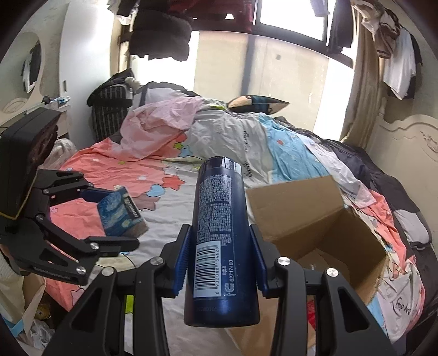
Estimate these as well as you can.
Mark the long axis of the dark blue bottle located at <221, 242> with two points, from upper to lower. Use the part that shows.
<219, 156> and <222, 327>

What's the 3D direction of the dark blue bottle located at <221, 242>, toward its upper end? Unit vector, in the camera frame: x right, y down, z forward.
[-0.01, -0.66, 0.75]

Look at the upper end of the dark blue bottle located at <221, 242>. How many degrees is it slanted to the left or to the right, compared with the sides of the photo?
1 degree to the left.

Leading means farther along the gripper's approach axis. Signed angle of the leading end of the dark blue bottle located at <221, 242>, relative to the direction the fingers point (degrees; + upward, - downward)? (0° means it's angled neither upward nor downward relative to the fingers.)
30

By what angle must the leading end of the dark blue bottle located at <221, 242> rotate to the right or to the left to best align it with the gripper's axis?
0 degrees.

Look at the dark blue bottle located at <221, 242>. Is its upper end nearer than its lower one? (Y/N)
N

